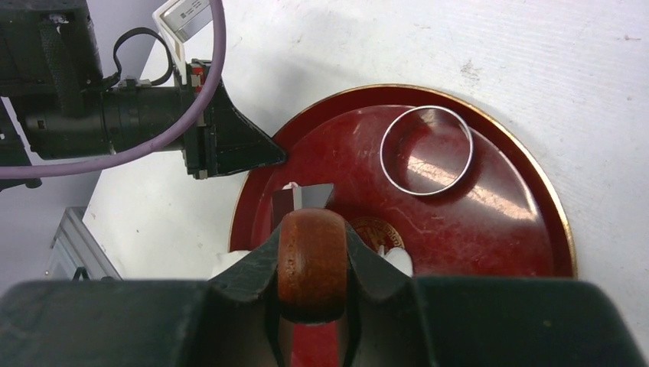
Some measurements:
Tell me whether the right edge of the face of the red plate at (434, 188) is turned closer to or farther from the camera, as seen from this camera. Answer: Closer
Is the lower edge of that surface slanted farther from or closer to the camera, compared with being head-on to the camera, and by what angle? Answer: 6° closer
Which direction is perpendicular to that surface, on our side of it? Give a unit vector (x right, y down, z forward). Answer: [-0.51, -0.12, -0.85]
